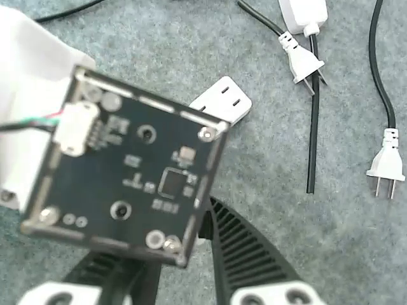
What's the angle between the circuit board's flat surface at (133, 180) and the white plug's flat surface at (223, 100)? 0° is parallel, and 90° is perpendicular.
15°.

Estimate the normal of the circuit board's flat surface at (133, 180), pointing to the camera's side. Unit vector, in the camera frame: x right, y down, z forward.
(0.20, 0.03, -0.98)

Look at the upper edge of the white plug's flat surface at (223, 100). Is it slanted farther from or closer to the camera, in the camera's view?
Farther.

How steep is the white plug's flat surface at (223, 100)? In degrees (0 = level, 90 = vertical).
3°.

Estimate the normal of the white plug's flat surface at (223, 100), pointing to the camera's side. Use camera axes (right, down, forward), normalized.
(0.06, -0.18, -0.98)

